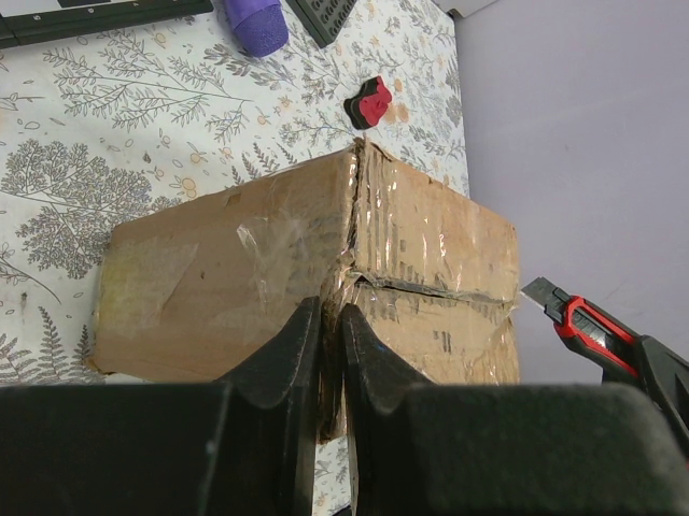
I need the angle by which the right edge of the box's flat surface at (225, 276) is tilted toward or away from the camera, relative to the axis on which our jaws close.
toward the camera by 41 deg
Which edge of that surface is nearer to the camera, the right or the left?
the right edge
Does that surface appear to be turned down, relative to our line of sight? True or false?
false
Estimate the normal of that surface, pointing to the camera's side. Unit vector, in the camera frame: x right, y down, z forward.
x=-0.64, y=-0.19, z=-0.74
